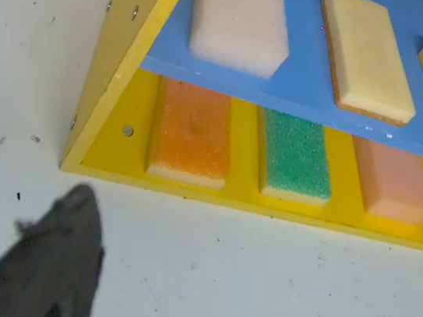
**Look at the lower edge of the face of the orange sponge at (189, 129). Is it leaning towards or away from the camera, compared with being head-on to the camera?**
towards the camera

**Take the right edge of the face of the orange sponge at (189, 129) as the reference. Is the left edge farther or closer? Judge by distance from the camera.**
closer

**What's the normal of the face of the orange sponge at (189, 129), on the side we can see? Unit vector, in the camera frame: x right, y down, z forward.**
[0.40, -0.45, -0.80]

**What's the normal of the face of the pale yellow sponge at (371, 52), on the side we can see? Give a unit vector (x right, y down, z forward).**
[0.41, -0.46, -0.79]

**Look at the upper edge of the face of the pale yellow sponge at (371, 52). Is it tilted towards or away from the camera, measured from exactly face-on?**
away from the camera

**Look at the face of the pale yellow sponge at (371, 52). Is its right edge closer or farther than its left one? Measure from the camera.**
farther

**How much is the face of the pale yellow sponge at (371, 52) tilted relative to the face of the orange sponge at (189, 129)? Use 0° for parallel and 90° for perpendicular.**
1°

